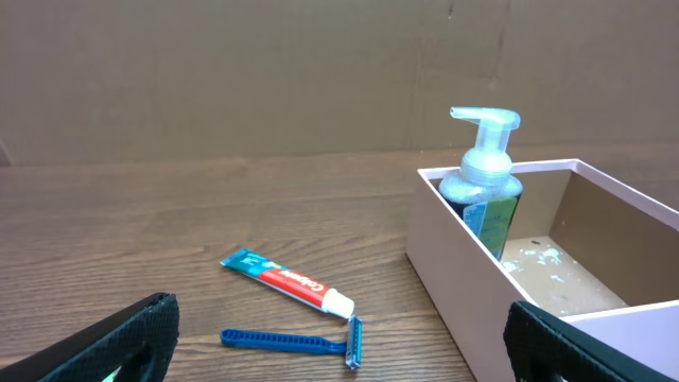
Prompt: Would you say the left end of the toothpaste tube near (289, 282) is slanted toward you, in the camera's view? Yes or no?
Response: no

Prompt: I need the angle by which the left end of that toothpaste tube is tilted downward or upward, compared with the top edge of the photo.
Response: upward by 25°

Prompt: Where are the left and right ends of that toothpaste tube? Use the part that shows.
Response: (225, 252) and (352, 311)

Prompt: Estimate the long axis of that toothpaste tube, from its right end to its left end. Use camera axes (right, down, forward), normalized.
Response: [-0.84, -0.23, 0.49]

